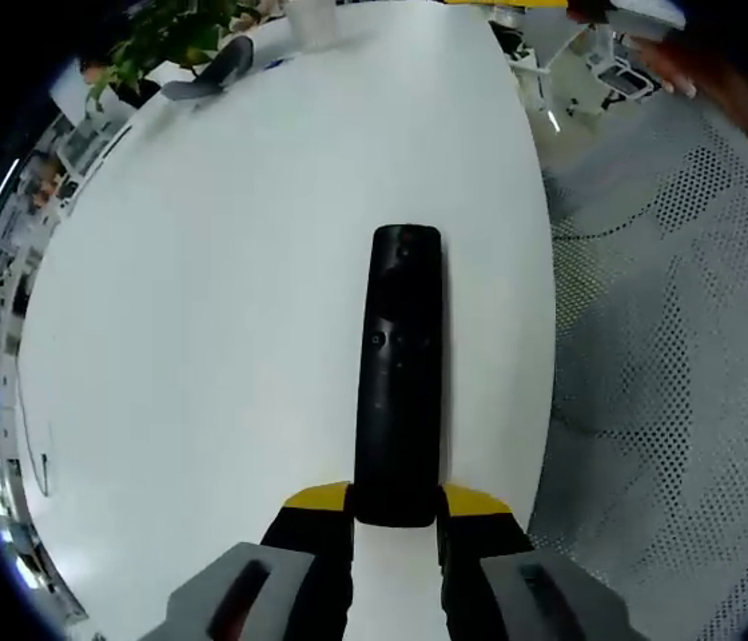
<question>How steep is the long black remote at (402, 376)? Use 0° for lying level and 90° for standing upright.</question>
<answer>1 deg</answer>
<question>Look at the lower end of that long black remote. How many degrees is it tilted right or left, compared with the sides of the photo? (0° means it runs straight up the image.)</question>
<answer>Left by 3 deg</answer>
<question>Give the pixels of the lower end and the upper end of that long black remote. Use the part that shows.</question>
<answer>(392, 526) and (410, 224)</answer>
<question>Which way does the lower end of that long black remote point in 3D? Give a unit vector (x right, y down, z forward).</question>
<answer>[-0.08, 0.96, -0.27]</answer>
